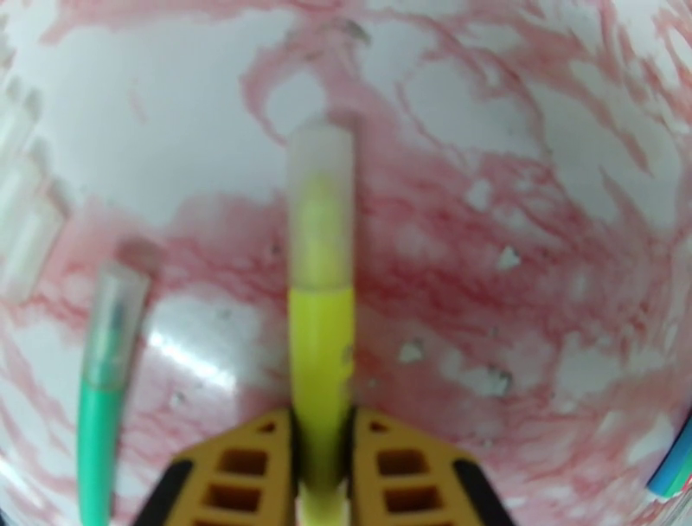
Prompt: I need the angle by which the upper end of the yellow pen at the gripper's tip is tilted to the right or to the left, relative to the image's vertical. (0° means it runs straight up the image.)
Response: 0°

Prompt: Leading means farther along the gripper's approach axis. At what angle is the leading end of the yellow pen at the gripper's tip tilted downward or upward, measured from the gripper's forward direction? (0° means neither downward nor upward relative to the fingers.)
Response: 62° up

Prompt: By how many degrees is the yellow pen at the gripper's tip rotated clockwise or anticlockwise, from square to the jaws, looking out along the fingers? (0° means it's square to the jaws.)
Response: 1° clockwise

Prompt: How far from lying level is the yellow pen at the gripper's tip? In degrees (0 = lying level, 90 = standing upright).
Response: 6°

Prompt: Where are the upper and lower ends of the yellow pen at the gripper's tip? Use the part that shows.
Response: (x=323, y=121) and (x=321, y=525)

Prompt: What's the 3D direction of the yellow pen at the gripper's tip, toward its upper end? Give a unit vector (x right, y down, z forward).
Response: [0.01, -1.00, -0.02]

